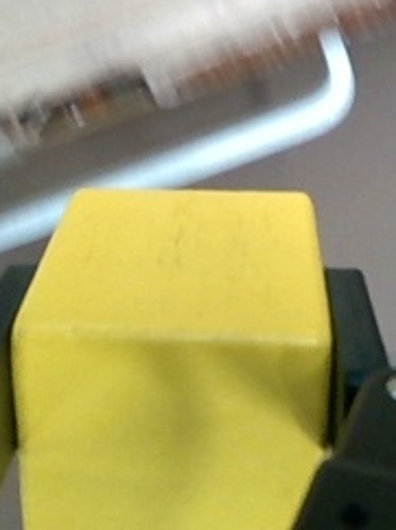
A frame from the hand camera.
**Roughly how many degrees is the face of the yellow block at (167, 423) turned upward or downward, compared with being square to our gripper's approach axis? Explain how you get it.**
Normal (right, down, forward): (-0.03, 0.50, -0.87)
Fingers: (0.04, -0.40, 0.92)
Result: down by 6°

